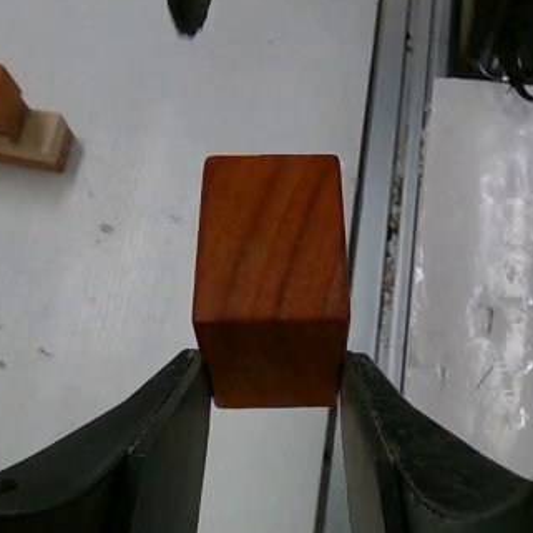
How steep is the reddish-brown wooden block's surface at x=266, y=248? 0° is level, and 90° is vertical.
12 deg

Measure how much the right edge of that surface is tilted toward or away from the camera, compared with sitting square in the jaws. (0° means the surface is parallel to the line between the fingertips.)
3 deg away from the camera

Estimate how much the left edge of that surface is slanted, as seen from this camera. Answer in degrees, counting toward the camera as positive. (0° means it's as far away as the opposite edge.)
0

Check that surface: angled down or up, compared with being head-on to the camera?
up

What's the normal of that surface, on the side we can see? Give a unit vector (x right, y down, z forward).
[0.00, -0.50, -0.87]

